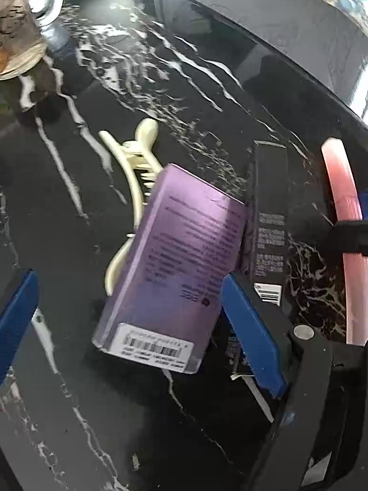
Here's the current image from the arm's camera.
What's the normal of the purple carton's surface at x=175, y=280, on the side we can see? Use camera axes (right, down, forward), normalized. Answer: [0.43, -0.07, -0.90]
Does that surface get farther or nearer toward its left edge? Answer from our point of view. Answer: nearer
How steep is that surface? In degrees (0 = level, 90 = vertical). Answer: 29 degrees
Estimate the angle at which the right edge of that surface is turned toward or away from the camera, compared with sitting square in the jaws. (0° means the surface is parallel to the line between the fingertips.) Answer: away by 13 degrees
